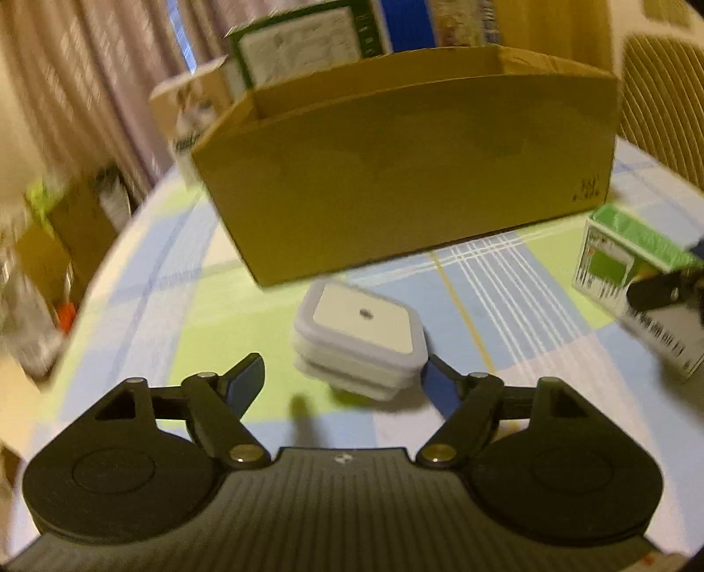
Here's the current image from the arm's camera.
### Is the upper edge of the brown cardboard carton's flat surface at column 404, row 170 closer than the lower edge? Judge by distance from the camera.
yes

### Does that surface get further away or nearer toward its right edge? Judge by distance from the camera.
further away

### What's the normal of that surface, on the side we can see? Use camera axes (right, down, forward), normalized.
[0.11, 0.69, -0.71]

